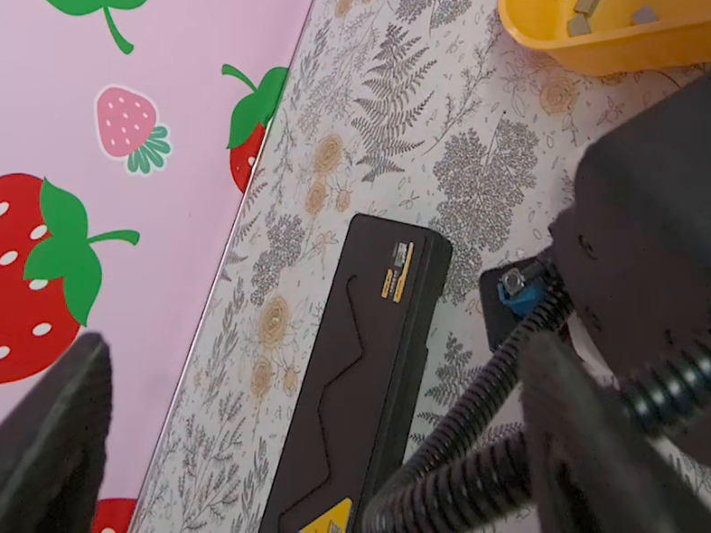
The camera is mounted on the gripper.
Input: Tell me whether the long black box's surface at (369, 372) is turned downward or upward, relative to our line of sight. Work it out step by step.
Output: Normal (right, down, forward): (-0.68, -0.26, -0.68)
Result: Upward
